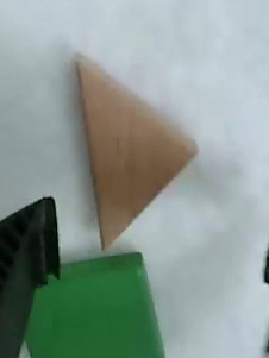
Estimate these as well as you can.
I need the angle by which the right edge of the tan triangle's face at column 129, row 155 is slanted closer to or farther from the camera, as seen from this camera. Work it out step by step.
Normal (right, down, forward): (0.02, 0.45, -0.89)
Result: 1 deg farther from the camera
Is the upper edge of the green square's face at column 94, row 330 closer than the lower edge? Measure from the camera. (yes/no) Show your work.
Normal (right, down, forward): (0.04, 0.45, -0.89)
Result: Yes
